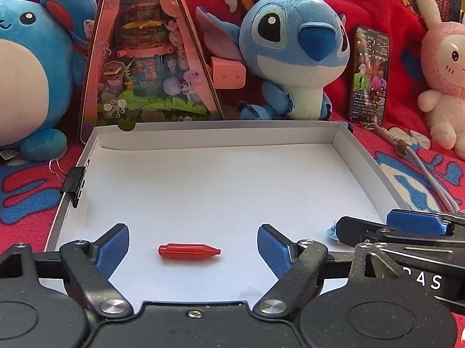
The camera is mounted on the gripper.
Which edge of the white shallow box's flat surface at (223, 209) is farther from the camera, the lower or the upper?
upper
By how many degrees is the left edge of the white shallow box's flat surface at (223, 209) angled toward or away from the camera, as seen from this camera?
7 degrees toward
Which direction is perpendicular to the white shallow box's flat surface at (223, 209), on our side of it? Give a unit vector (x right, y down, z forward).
x=0.11, y=-0.75, z=-0.65
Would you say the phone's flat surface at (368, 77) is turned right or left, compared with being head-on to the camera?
right
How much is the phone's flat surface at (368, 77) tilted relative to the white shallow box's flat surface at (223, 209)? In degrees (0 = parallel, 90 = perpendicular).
69 degrees
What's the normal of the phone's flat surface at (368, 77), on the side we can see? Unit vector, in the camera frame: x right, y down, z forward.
x=0.07, y=0.34, z=-0.94
